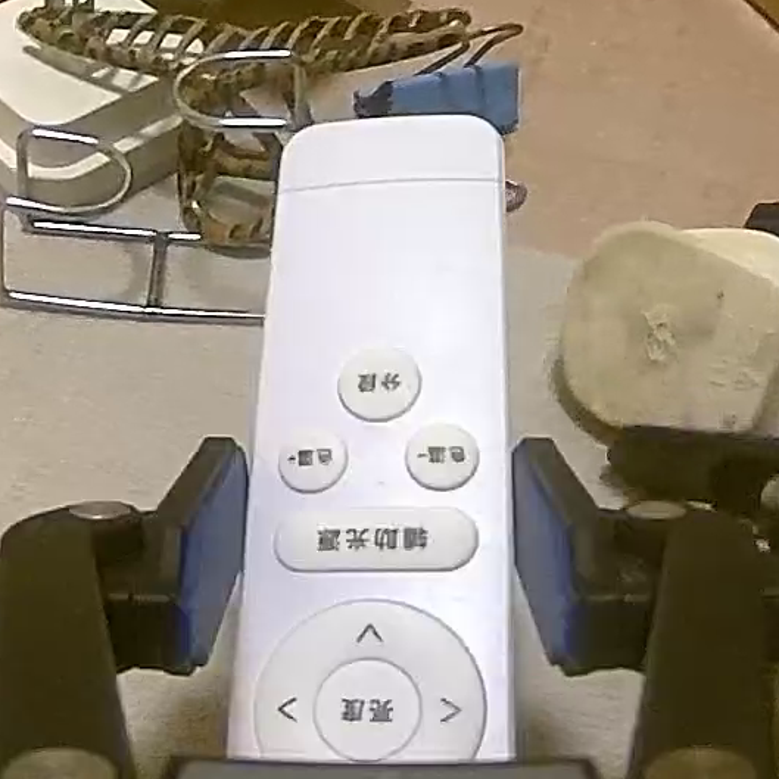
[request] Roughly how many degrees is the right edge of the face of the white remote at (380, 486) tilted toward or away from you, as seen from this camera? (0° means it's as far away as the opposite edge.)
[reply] Toward by 6 degrees.
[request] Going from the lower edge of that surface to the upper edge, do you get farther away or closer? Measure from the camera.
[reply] Farther away.
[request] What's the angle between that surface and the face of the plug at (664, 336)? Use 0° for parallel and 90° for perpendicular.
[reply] 43 degrees.
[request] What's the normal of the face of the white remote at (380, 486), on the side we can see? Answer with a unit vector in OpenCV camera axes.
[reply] [-0.09, -0.45, -0.89]
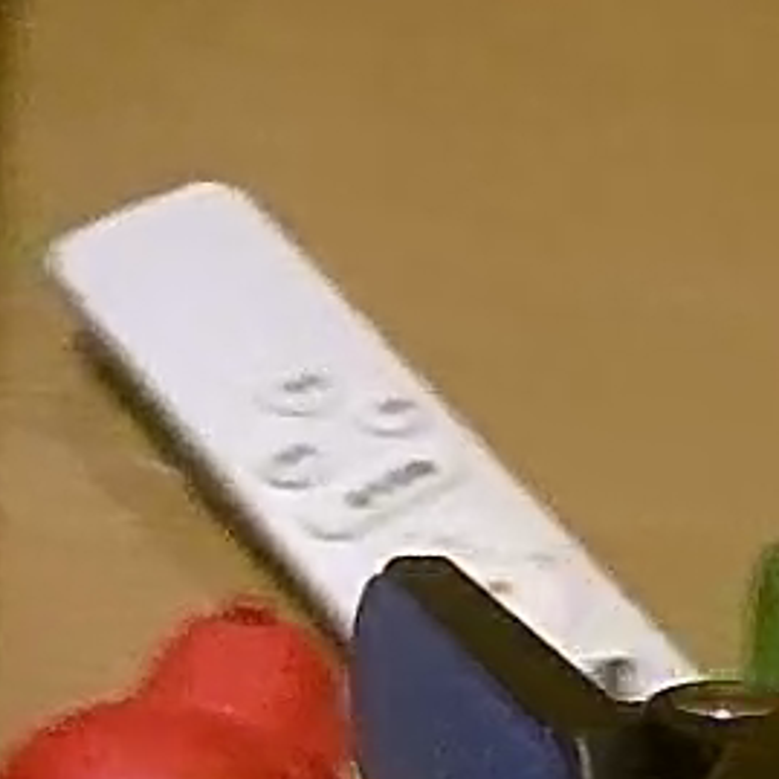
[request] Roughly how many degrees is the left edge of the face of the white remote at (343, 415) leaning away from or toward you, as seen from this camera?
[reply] Toward by 4 degrees.
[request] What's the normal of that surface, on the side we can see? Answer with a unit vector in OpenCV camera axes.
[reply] [0.07, -0.68, -0.73]
